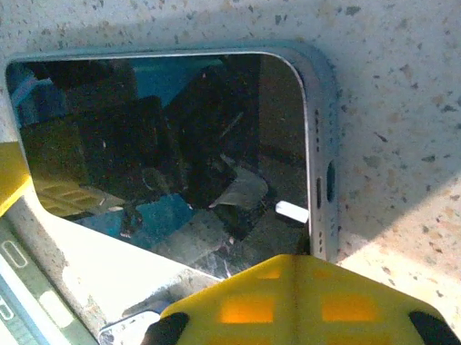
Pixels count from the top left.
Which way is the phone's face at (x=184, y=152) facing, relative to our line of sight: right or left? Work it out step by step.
Normal (right, down, forward): [-0.62, 0.31, -0.72]
Result: left
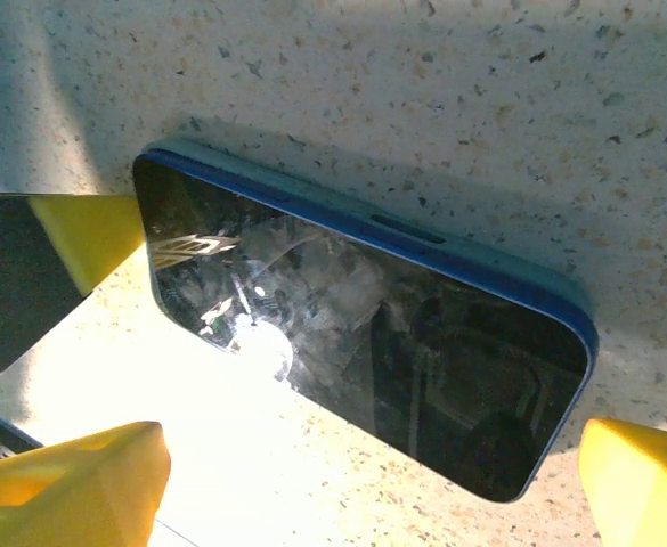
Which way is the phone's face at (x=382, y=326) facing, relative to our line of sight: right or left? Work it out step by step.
Normal (right, down, forward): [-0.54, 0.39, -0.75]
Result: left
